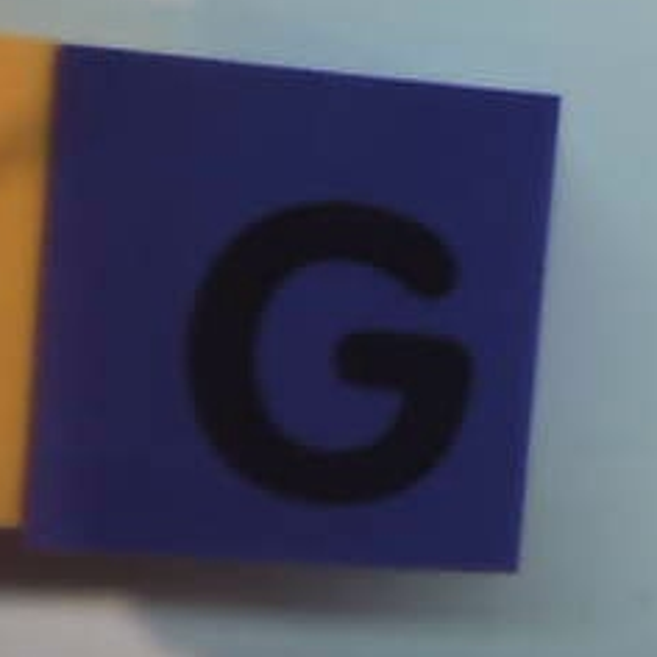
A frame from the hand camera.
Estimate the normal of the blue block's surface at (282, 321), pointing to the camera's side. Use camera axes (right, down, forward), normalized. x=-0.12, y=0.12, z=-0.99
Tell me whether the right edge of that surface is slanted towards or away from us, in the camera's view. towards
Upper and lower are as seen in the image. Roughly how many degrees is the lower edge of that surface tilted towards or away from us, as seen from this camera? away by 7°
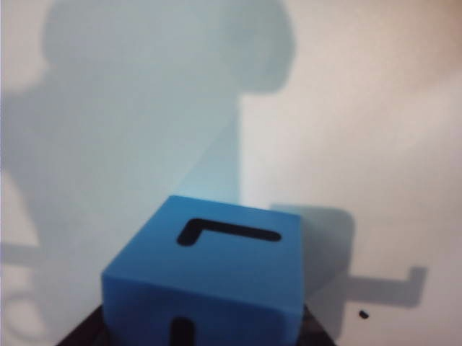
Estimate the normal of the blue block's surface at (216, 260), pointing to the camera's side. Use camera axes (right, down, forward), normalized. x=0.09, y=-0.94, z=-0.32
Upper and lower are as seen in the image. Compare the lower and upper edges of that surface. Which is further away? upper
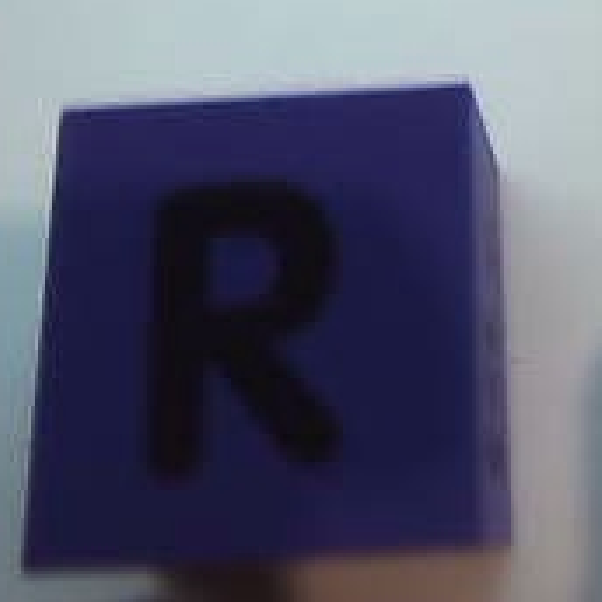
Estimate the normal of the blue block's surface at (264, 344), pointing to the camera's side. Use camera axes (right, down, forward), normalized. x=-0.16, y=-0.09, z=-0.98
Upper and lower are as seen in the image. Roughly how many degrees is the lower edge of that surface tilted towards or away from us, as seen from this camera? towards by 4°
